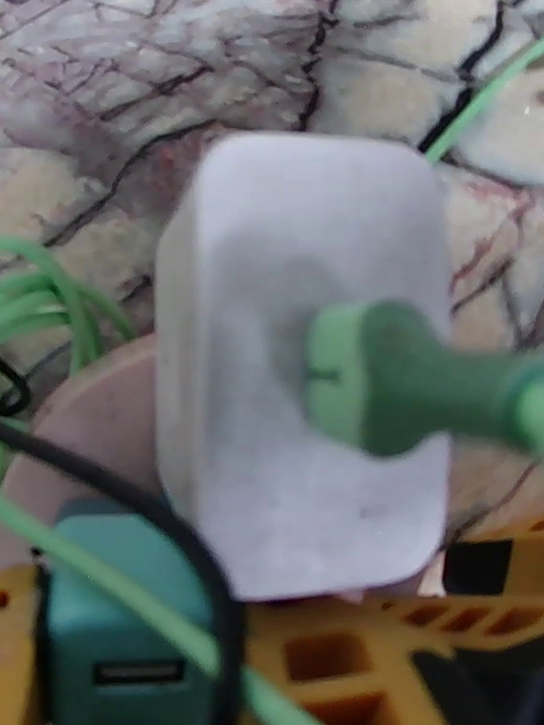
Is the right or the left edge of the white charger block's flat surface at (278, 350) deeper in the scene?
the right edge

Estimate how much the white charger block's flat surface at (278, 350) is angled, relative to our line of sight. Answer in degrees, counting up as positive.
-2

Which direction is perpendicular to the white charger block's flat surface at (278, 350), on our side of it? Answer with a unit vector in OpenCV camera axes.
x=0.16, y=0.05, z=-0.99

